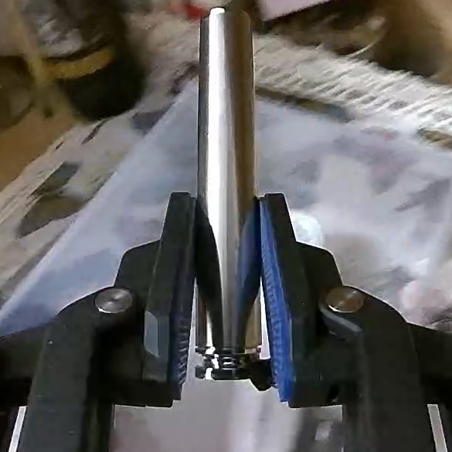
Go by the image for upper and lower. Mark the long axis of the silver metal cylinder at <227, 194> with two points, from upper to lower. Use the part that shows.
<225, 7> and <230, 379>

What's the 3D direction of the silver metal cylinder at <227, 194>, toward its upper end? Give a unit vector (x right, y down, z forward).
(-0.01, -0.94, 0.33)

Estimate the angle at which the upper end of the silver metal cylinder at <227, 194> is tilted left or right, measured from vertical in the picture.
Left by 1°.

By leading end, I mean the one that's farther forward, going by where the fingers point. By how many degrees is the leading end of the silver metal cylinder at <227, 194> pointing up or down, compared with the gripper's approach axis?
Up by 40°.

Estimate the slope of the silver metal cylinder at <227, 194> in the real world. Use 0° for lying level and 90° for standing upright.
13°.

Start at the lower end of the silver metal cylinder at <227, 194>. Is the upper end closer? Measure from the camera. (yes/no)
No.

